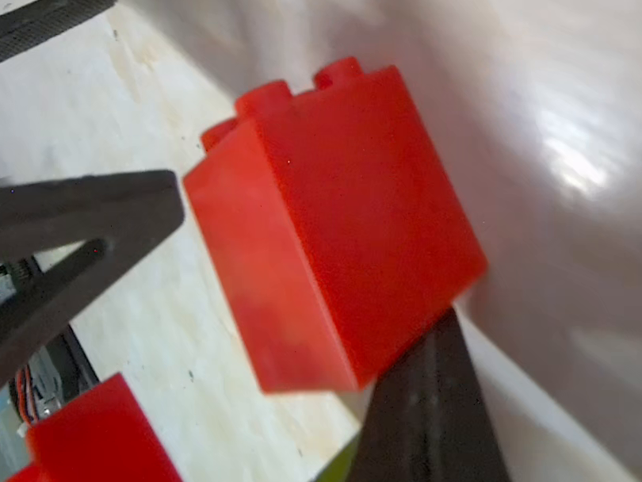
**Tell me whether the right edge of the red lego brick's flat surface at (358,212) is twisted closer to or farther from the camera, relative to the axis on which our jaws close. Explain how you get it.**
Normal (right, down, forward): [0.40, -0.14, -0.90]
Line between the fingertips: [0.98, 0.04, -0.19]
Result: Farther from the camera.

